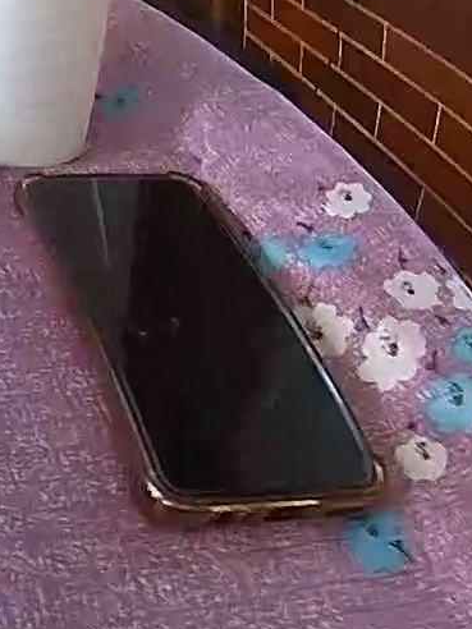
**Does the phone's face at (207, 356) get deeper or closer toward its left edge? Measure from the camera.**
Closer.

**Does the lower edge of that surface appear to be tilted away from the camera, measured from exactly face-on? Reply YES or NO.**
NO

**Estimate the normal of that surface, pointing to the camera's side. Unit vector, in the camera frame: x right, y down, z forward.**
x=0.25, y=-0.78, z=-0.58

